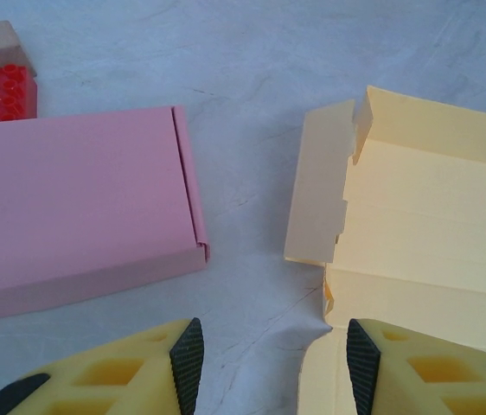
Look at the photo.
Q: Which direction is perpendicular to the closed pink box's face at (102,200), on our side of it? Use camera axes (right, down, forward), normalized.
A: (0.09, -0.42, -0.90)
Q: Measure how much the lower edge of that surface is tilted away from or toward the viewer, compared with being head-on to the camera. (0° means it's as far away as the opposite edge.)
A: Toward the viewer by 27 degrees
